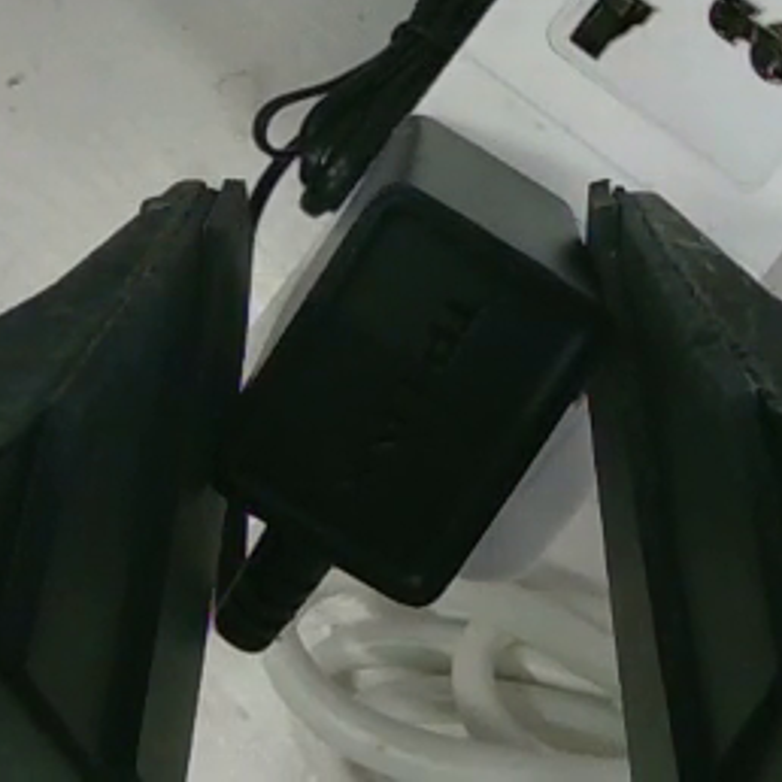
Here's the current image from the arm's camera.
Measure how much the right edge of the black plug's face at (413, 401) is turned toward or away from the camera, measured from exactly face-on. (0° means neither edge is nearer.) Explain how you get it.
Normal (right, down, forward): [-0.08, 0.24, -0.97]
Result: 4° toward
